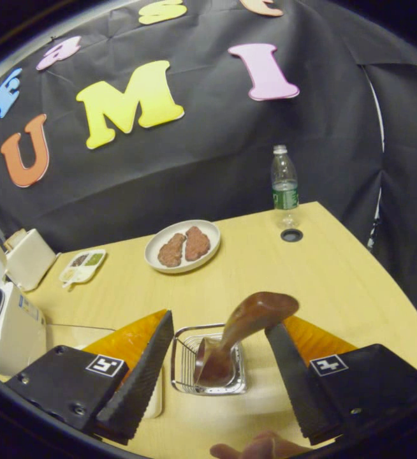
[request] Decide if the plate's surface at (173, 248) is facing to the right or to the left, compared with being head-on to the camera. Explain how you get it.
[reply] Normal (right, down, forward): (-0.27, -0.78, -0.56)
Result: To the left.
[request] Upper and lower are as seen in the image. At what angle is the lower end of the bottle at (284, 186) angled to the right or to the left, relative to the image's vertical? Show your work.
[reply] Ends: lower (286, 227); upper (280, 144)
Result: To the right by 4°.
